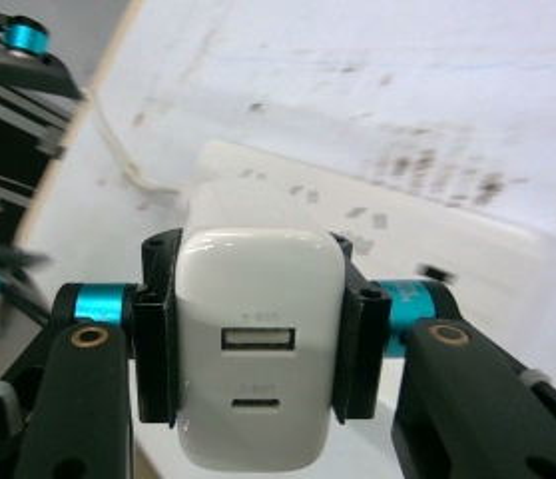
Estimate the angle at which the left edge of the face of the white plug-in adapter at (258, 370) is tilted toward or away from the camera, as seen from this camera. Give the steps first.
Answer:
Normal (right, down, forward): x=0.15, y=0.27, z=-0.95
Result: 6° toward the camera
